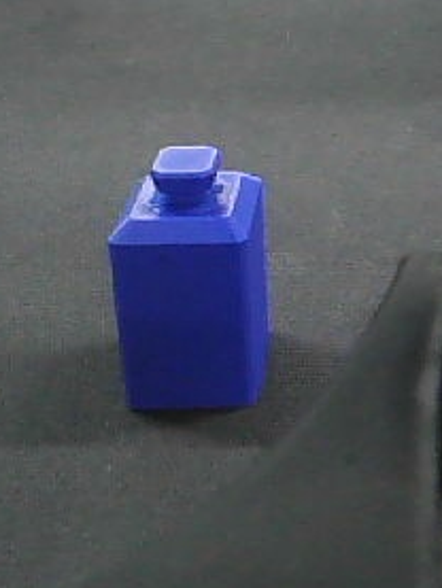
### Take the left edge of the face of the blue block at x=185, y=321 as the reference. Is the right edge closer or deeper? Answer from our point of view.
Closer

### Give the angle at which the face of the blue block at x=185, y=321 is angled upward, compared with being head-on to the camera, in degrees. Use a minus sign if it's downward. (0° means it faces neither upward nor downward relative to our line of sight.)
-34

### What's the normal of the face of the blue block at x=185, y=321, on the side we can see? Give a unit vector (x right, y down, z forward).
x=-0.13, y=0.54, z=-0.83

